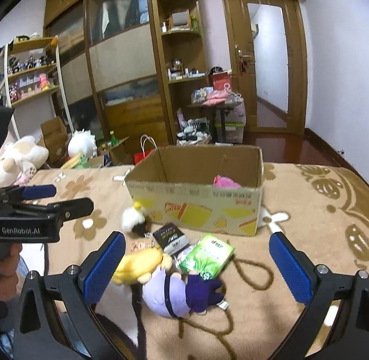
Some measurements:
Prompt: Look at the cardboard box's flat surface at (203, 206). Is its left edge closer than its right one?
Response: No.

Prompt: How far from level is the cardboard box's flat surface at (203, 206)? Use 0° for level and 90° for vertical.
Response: 89 degrees.

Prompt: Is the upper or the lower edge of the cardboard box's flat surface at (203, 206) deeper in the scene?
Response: Lower.

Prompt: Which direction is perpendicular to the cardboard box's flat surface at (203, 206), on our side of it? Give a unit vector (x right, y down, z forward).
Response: x=-0.33, y=0.59, z=-0.74

